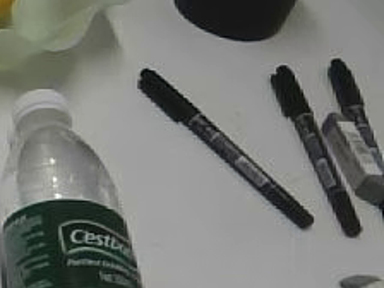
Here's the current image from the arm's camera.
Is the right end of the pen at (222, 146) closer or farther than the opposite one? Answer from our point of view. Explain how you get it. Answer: Ends: right (310, 224); left (140, 73)
Axis, left to right (right, down, forward): (0.65, 0.65, -0.40)
Result: closer
